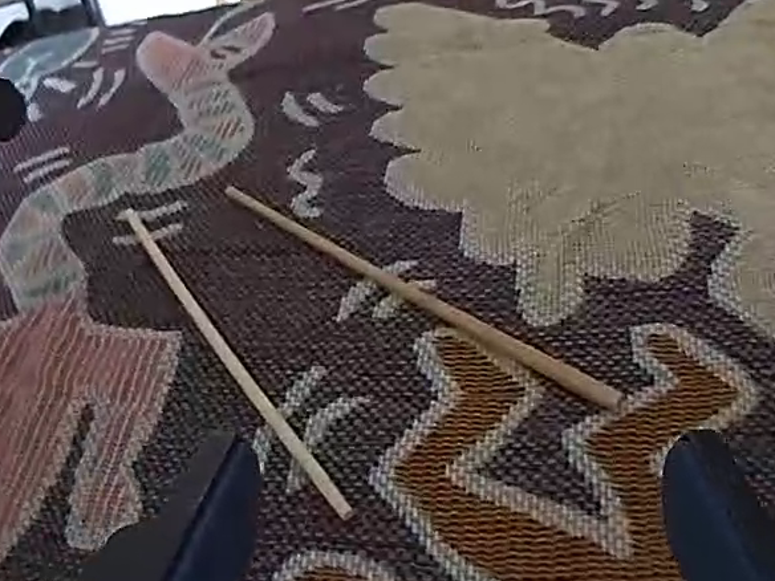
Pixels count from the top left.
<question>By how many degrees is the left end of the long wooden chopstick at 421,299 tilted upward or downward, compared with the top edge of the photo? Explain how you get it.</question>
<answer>Ends: left 225,189; right 619,405
Result: up by 29 deg</answer>
